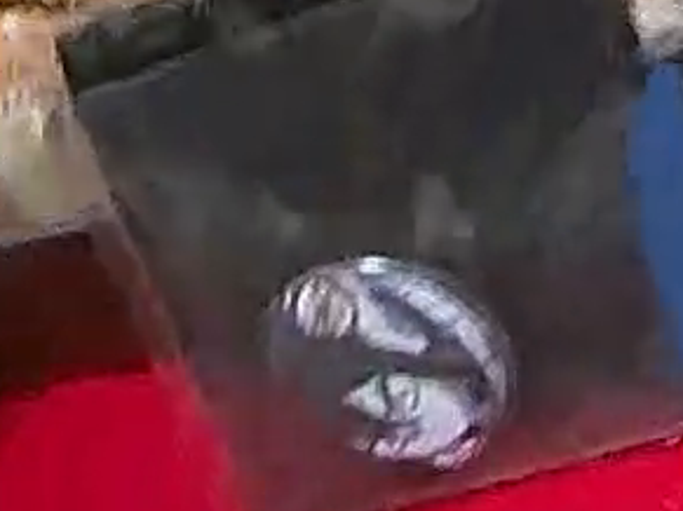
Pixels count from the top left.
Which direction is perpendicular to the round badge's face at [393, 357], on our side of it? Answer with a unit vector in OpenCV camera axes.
x=0.01, y=0.54, z=-0.84
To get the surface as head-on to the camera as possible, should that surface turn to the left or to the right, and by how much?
turn it 3 degrees to the left
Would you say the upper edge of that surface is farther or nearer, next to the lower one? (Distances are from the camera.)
nearer
